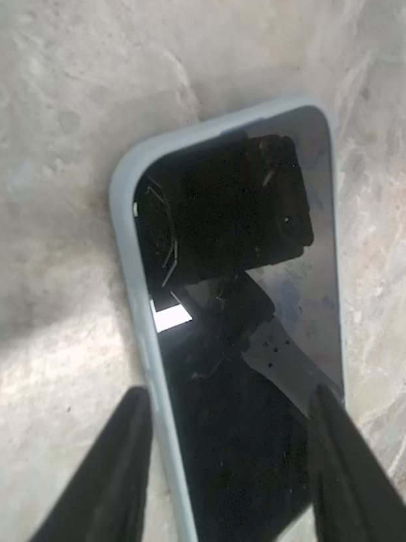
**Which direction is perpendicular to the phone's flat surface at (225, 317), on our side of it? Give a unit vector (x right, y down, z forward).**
(0.53, 0.35, -0.77)

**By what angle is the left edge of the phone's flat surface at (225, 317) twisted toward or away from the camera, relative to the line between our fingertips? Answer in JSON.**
{"direction": "toward", "degrees": 34}

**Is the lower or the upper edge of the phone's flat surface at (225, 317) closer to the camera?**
upper

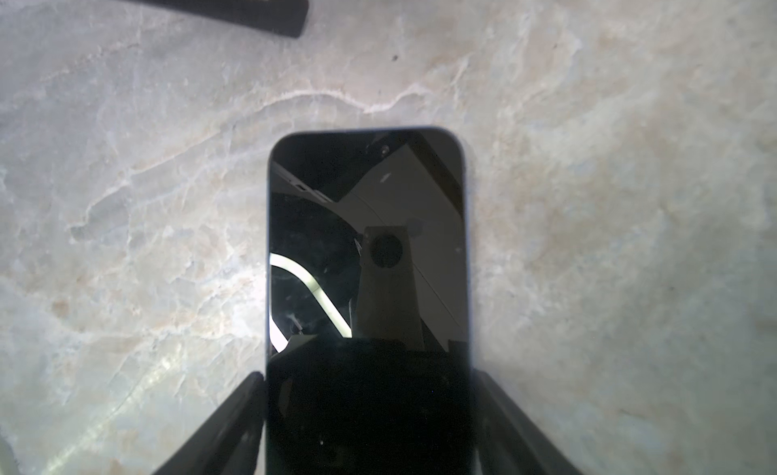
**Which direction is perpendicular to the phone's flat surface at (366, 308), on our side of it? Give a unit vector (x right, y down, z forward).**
(-0.05, -0.09, -0.99)

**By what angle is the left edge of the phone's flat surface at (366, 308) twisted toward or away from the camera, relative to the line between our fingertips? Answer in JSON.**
{"direction": "away", "degrees": 7}

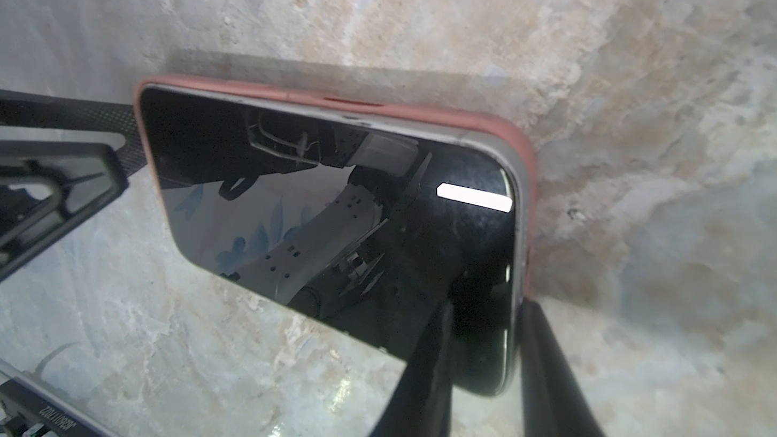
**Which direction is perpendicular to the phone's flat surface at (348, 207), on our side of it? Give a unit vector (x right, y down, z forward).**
(-0.57, 0.45, -0.69)

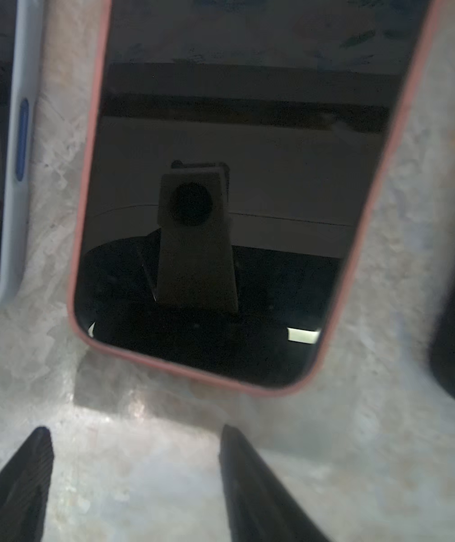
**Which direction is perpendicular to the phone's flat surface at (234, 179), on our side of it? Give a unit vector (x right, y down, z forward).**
(0.11, 0.19, -0.97)

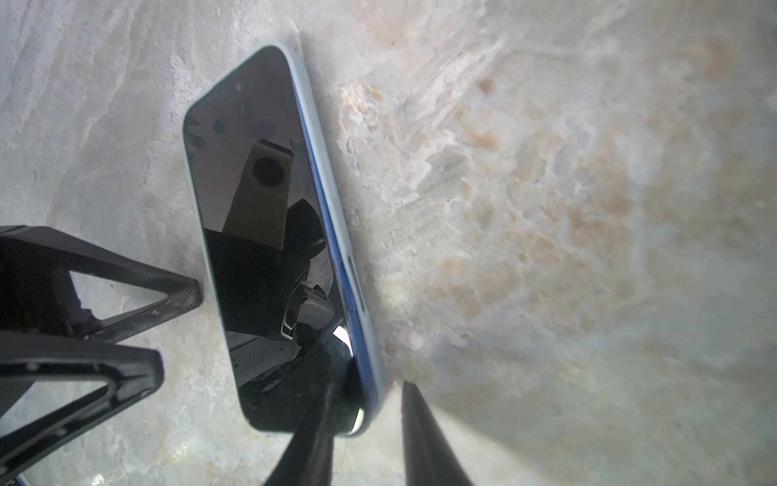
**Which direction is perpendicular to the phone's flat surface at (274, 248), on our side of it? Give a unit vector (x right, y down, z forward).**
(-0.33, 0.07, -0.94)

